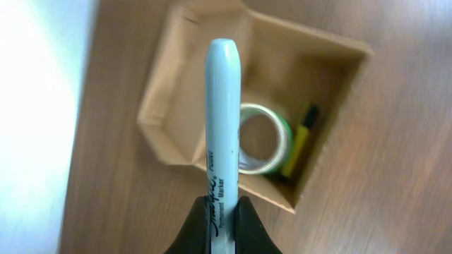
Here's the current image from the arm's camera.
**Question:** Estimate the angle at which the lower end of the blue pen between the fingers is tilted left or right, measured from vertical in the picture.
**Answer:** 1 degree left

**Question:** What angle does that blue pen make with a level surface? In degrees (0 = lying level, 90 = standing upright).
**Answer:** 12 degrees

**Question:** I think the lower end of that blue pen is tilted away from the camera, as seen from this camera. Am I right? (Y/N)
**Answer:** Y

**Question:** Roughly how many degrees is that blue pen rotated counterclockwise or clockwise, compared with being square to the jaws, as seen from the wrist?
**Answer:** 1 degree clockwise

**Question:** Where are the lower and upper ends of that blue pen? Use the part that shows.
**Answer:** (220, 253) and (226, 39)

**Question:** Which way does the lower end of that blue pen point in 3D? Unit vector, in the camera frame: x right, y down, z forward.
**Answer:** [-0.03, 0.95, 0.31]

